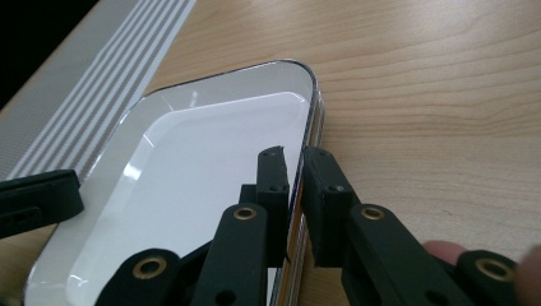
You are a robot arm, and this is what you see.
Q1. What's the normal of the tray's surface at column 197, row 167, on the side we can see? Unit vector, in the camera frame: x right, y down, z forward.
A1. (-0.42, -0.47, -0.78)

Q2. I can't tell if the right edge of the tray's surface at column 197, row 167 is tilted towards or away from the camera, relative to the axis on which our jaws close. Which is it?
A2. towards

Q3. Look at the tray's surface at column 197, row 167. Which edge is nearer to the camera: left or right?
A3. right

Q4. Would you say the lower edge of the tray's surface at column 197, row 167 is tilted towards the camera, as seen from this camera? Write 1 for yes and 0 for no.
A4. 1

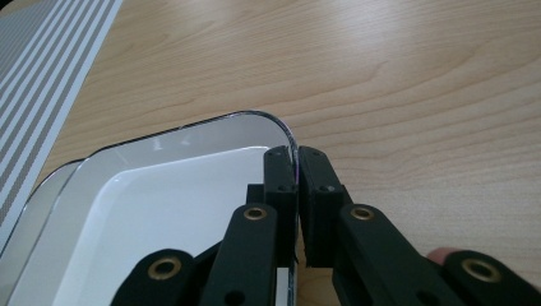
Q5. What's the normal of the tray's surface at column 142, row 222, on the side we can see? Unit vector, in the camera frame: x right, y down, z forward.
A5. (-0.30, -0.46, -0.84)

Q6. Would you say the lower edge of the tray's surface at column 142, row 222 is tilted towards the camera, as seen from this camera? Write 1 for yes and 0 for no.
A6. 1

